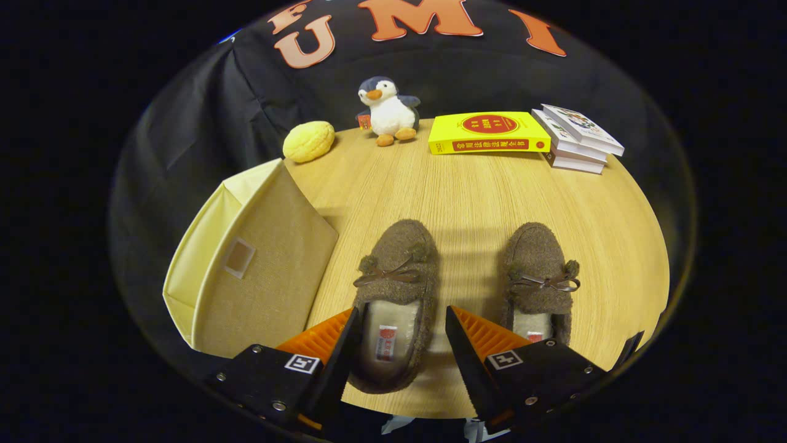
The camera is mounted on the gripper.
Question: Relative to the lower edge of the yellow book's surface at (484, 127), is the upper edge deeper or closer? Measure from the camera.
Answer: Deeper

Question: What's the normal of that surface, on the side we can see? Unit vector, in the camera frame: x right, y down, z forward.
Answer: [-0.37, -0.58, -0.72]

